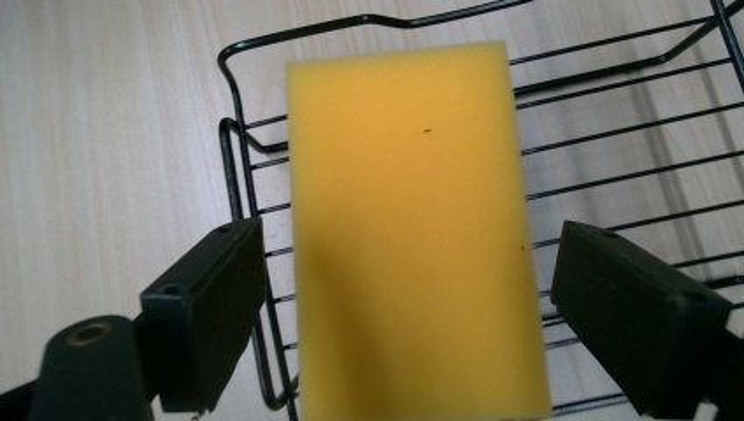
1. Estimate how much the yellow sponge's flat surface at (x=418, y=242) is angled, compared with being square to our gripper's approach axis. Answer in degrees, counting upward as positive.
25
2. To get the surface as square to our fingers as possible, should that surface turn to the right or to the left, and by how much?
turn it right by 6°
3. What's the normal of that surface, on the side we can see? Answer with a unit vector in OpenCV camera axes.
x=-0.09, y=-0.12, z=-0.99
